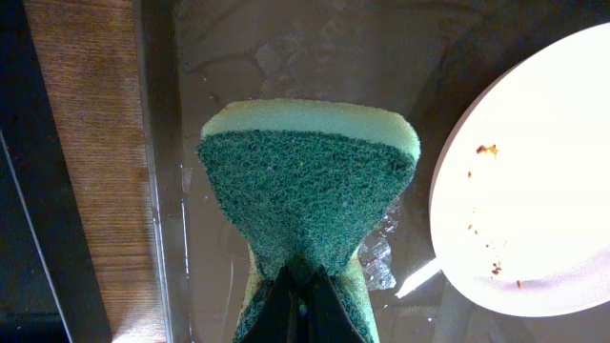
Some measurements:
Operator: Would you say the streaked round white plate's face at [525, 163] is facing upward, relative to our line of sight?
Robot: No.
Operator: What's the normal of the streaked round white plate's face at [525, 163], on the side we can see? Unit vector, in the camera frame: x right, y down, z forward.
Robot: x=0.06, y=0.37, z=-0.93
